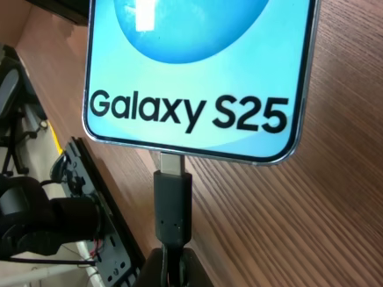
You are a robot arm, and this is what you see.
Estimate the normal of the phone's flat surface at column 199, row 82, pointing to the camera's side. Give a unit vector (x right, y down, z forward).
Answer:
(-0.32, 0.05, -0.95)
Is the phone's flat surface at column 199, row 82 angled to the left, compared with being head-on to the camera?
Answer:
Yes.
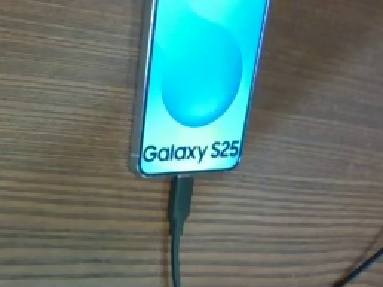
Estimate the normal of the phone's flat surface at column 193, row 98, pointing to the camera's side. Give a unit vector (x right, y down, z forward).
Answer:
(0.66, 0.09, -0.75)
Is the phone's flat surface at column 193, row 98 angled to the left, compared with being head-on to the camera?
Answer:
No.
